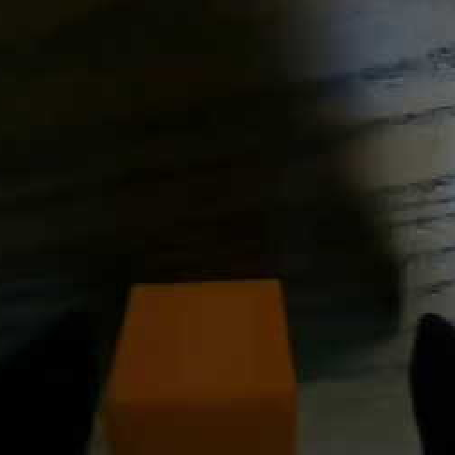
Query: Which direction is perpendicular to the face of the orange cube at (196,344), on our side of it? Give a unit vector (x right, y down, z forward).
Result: (-0.07, -0.82, -0.57)
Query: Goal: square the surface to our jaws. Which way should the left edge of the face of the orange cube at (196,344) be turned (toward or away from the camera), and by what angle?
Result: turn it 2° toward the camera
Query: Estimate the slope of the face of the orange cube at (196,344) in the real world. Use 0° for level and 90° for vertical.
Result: 83°
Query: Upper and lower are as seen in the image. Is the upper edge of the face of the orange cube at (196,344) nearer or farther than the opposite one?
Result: farther
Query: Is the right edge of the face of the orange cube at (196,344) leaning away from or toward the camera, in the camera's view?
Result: toward
